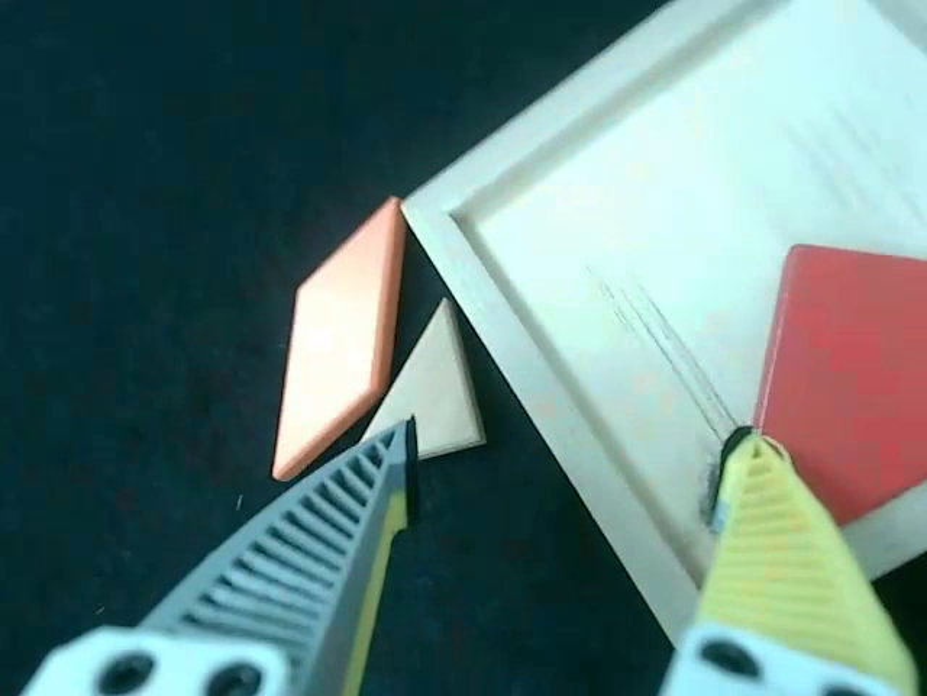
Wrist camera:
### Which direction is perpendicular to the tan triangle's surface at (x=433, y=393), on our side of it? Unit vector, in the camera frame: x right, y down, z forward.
[-0.26, -0.20, -0.95]

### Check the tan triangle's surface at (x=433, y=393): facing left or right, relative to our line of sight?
left

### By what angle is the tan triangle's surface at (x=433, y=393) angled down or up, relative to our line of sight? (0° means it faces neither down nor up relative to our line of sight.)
up by 8 degrees

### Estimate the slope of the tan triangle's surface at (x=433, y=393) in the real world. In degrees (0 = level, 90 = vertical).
3 degrees

